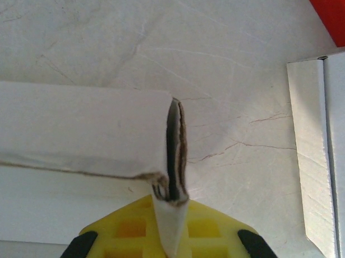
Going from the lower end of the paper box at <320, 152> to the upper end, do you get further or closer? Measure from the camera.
Closer.
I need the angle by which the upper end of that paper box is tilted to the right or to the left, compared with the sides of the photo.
3 degrees left.
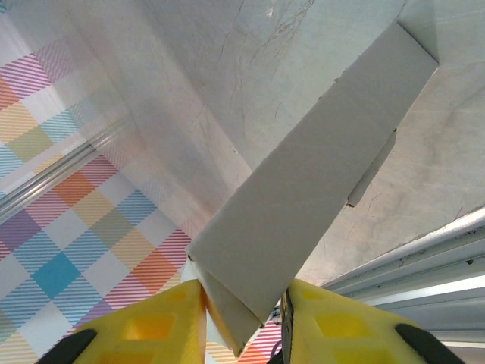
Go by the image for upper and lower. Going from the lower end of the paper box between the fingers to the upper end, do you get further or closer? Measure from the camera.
Further.
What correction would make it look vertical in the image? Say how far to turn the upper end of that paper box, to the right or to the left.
Turn it 37 degrees left.
